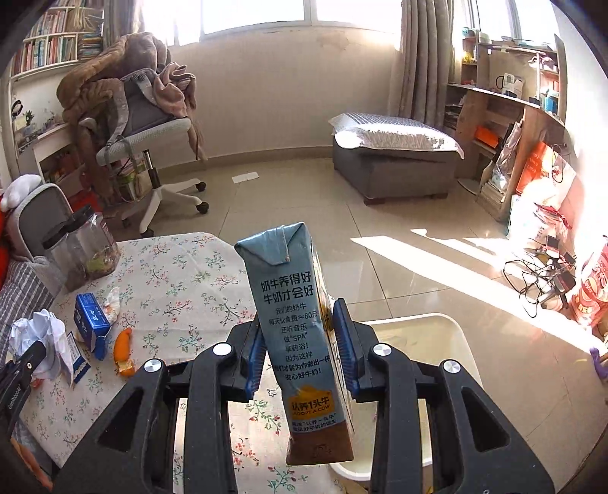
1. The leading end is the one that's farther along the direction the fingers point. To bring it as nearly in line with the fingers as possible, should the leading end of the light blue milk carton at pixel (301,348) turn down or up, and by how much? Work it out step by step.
Ends: upper (274,227); lower (331,465)
Axis, lower to upper (right, down, forward): [-0.21, -0.96, 0.16]
Fingers: [0.00, -0.25, 0.97]
Result: turn it down by 66 deg
